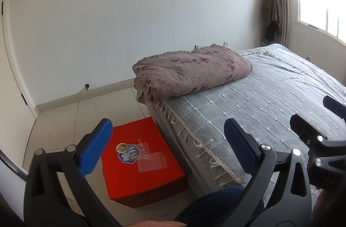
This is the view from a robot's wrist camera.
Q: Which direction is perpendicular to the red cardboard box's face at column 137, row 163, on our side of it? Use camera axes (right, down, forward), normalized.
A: (-0.03, -0.72, -0.69)
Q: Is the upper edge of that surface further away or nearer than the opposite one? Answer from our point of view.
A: further away
